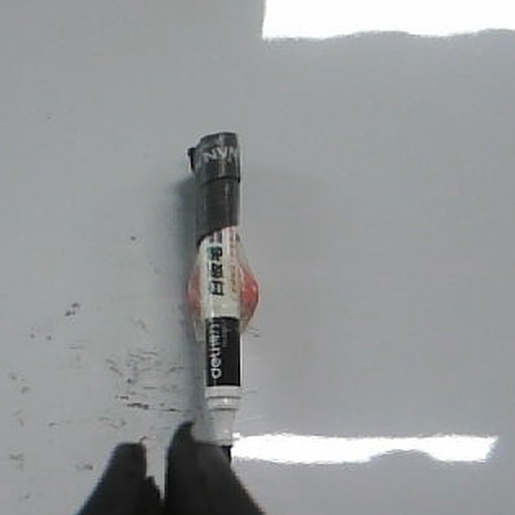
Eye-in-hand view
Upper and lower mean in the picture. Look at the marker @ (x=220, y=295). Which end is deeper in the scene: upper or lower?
Upper.
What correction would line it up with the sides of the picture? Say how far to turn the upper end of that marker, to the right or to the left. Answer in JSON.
{"turn": "right", "degrees": 1}
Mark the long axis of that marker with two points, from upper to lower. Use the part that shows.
(x=217, y=132) and (x=224, y=456)
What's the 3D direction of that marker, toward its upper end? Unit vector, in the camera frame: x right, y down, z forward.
(-0.03, -0.96, 0.27)
